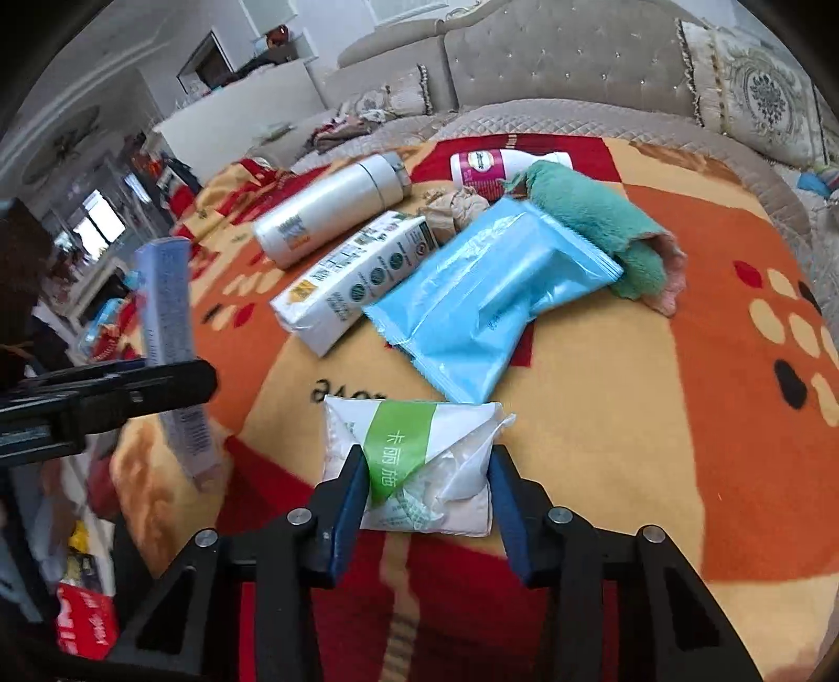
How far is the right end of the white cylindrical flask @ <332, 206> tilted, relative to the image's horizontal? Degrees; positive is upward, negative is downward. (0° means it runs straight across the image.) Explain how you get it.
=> Ends: right <405, 168>; left <263, 251>
Result: 30
